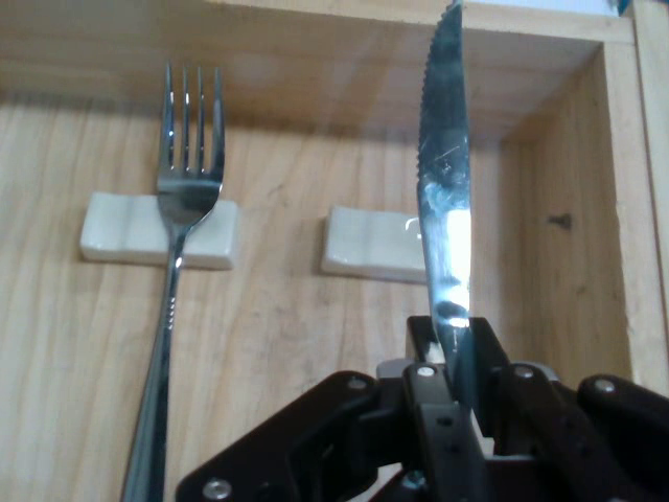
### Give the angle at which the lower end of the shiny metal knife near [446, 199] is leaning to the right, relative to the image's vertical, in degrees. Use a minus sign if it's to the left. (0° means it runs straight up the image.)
2

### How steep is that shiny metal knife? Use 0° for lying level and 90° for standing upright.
13°.

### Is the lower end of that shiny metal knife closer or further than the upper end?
Closer.

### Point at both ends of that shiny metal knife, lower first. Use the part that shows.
[452, 386] and [440, 2]

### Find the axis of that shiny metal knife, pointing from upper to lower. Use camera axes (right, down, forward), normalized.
x=0.01, y=0.99, z=-0.15

